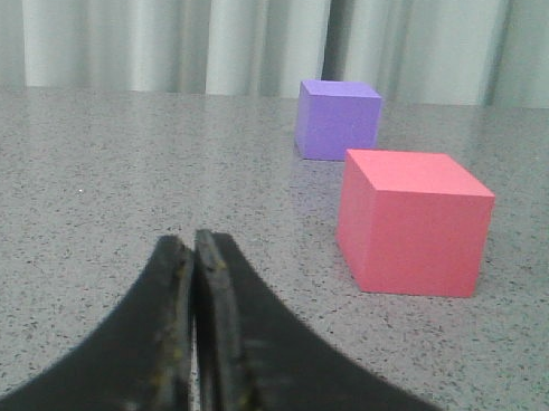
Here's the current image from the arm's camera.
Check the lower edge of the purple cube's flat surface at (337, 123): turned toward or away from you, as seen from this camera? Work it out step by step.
Normal (right, down, forward): x=0.10, y=0.44, z=-0.89
Result: away
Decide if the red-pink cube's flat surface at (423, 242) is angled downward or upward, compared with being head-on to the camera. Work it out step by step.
Normal (right, down, forward): x=0.09, y=0.44, z=-0.90
Result: down
